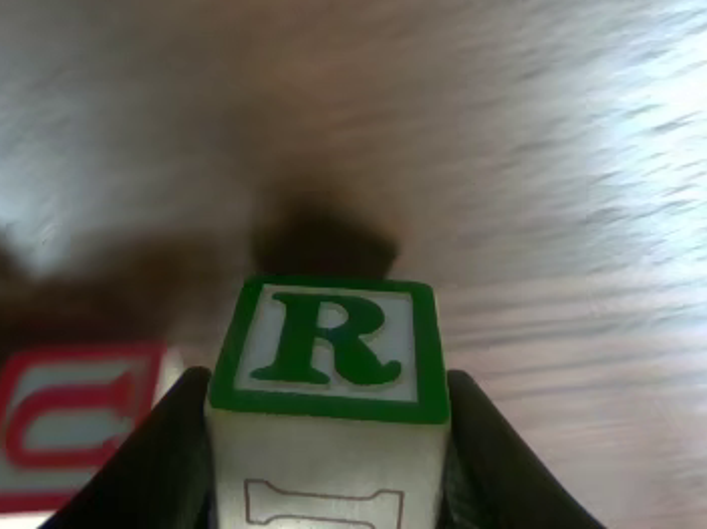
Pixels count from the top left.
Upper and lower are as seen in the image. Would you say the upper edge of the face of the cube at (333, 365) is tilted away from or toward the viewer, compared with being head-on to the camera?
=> Away.
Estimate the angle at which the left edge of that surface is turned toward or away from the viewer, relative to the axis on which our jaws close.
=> Toward by 1°.
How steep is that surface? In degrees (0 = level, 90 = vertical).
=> 81°.
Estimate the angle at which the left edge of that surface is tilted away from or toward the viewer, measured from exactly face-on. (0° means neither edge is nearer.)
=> Toward by 2°.
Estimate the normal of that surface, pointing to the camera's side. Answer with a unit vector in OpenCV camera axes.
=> x=0.04, y=-0.79, z=-0.61
